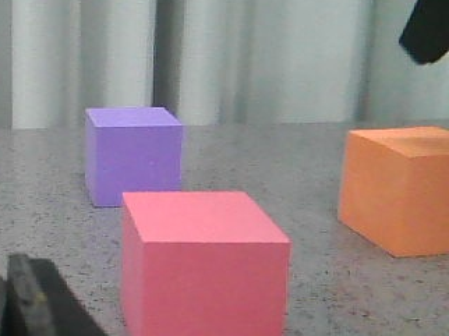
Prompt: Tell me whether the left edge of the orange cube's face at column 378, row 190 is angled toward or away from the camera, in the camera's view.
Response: away from the camera

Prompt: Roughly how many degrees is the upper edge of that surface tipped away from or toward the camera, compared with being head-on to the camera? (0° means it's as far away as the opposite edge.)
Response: 7 deg toward the camera

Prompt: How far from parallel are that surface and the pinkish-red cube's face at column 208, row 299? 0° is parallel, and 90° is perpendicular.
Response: 81 deg

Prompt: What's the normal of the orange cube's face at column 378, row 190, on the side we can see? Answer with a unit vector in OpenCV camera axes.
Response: [-0.92, 0.06, -0.38]

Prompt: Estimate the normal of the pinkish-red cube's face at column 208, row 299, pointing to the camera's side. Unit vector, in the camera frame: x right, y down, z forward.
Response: [0.24, 0.31, -0.92]

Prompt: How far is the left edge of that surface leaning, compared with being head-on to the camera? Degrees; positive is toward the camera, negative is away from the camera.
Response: 14

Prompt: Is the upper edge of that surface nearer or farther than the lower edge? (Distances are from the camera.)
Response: nearer

